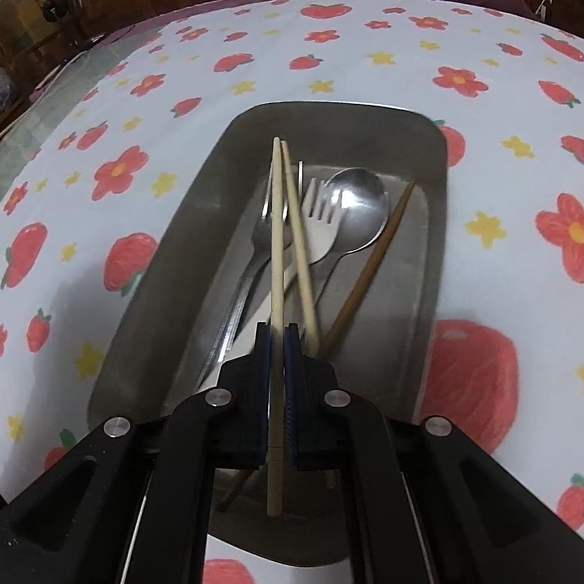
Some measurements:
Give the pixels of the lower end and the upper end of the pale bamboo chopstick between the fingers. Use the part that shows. (x=276, y=516) and (x=277, y=137)
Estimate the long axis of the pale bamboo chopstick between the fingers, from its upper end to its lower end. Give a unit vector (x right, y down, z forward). (0.02, 0.93, -0.38)
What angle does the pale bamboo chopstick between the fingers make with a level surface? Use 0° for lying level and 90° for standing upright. 2°.
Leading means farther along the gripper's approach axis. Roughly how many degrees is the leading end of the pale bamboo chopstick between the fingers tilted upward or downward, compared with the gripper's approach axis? Upward by 46°.
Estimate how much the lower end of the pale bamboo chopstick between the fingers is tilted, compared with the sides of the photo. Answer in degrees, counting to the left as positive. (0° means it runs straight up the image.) 0
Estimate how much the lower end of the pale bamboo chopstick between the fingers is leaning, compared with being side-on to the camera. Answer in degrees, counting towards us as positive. 23
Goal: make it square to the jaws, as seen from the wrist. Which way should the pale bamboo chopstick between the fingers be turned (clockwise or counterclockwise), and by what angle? 0°.
